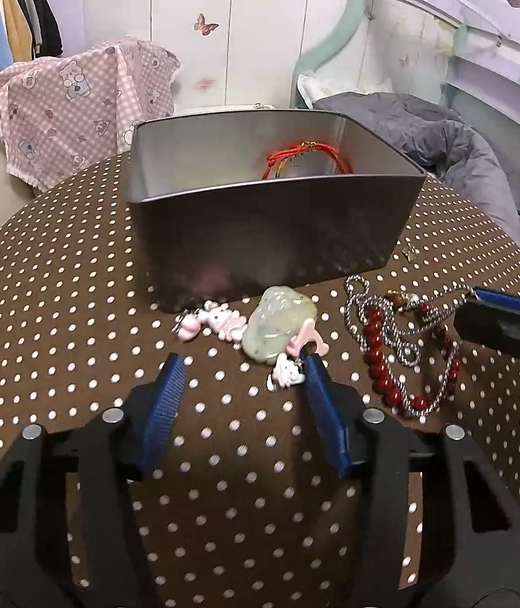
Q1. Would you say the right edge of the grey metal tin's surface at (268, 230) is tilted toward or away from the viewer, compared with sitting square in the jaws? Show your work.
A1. Normal (right, down, forward): [0.31, 0.78, -0.54]
Line between the fingertips: [1.00, 0.00, 0.07]
Result: Away.

